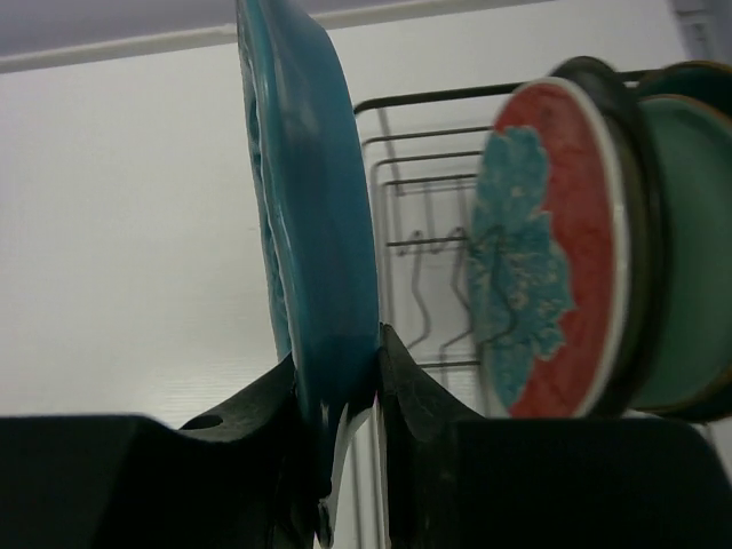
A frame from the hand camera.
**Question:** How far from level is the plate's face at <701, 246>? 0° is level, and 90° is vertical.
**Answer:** 64°

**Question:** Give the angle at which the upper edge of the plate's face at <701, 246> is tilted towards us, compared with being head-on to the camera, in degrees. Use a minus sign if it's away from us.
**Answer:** -9

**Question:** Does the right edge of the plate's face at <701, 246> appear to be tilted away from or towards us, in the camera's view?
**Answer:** Towards

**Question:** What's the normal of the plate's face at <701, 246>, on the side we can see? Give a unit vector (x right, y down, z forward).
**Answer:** [-0.94, -0.09, -0.33]

